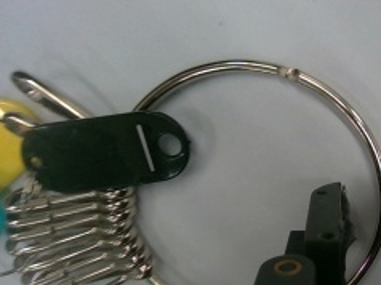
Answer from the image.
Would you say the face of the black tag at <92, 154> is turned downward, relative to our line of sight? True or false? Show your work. Normal (right, down, forward): (-0.28, 0.24, -0.93)
Result: True
